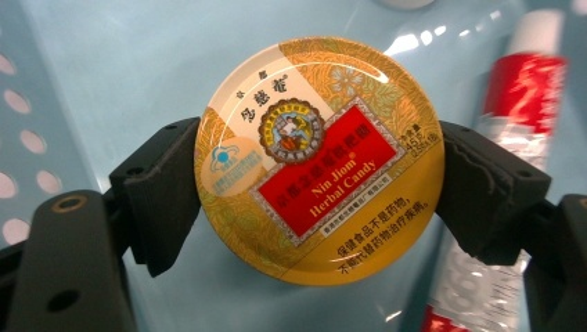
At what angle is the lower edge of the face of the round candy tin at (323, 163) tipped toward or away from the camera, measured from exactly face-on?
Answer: 3° away
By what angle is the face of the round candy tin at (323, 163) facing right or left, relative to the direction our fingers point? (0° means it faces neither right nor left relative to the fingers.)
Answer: 1° left
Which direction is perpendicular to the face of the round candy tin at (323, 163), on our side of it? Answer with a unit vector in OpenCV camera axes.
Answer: (-0.01, 0.05, -1.00)
